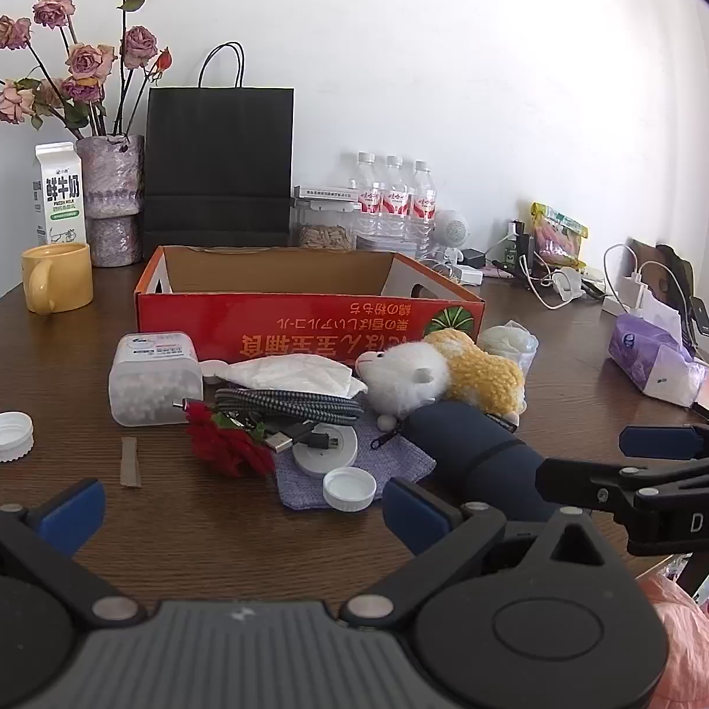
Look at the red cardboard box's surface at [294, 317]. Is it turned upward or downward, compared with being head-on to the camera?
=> downward
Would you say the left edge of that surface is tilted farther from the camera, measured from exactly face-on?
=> no
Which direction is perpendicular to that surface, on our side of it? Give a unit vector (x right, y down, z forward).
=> (0.31, 0.44, -0.84)
